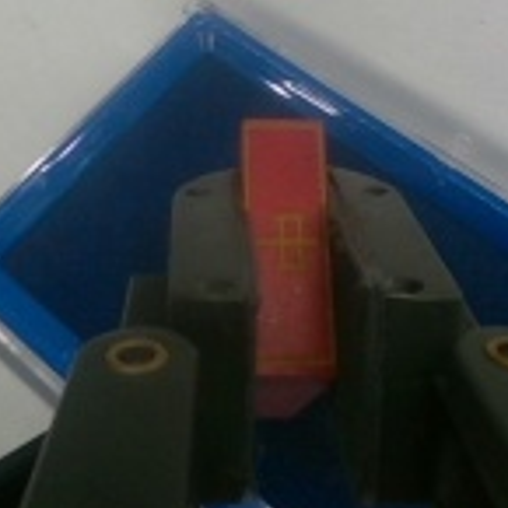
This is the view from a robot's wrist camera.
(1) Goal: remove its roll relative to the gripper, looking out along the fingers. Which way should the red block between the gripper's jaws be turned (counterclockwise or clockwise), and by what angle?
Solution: Turn it CW by 5 deg
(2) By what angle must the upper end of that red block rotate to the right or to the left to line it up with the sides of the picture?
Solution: Turn it right by 6 deg
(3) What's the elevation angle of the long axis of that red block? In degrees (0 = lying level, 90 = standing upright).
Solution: 1 deg
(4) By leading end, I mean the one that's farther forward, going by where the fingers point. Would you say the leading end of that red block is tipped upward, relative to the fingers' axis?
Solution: Yes
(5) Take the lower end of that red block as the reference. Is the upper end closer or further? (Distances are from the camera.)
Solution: Further
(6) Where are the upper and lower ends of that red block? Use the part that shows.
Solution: (277, 118) and (308, 414)
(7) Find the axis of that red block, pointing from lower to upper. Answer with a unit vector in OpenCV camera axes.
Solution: [-0.08, -0.94, 0.34]
